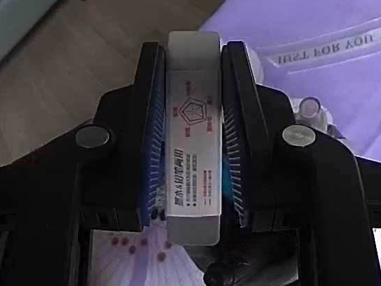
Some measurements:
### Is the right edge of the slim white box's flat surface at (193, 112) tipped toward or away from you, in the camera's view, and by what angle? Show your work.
Normal (right, down, forward): [0.00, -0.21, -0.98]
Result: 0 degrees

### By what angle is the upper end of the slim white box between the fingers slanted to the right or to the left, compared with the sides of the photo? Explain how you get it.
Ends: upper (192, 32); lower (196, 246)
Result: 1 degree to the left

